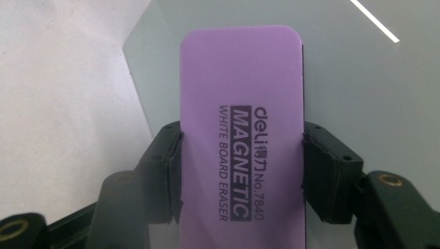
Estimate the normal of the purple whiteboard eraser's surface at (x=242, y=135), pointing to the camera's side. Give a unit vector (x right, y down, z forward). [-0.12, -0.09, -0.99]
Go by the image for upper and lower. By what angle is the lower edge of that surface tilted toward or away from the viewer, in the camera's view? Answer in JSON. {"direction": "toward", "degrees": 2}
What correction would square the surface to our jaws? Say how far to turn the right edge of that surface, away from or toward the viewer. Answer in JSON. {"turn": "away", "degrees": 7}
